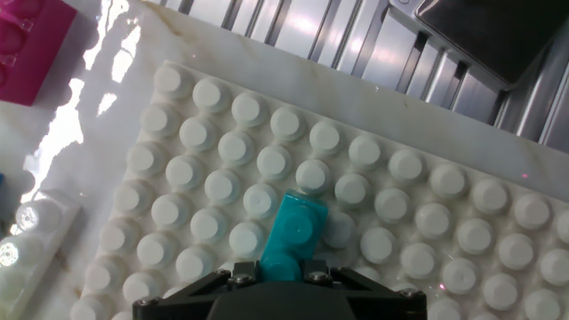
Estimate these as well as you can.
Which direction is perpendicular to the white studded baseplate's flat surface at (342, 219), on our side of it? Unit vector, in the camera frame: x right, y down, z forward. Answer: (-0.04, 0.03, -1.00)
